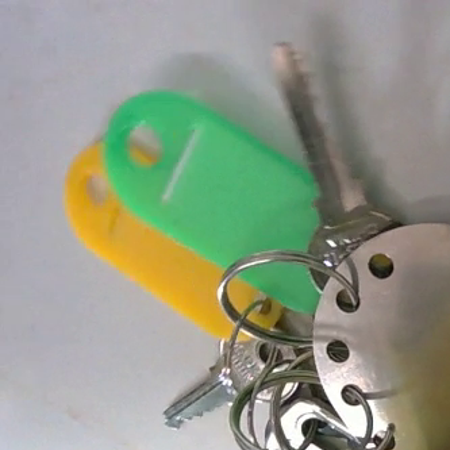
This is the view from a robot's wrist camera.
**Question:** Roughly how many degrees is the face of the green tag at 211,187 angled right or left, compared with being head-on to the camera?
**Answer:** left by 25 degrees

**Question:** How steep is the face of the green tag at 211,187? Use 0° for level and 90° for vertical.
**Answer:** 13 degrees

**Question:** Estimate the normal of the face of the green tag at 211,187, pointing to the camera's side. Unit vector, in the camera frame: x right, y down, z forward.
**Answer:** x=-0.40, y=0.05, z=-0.91

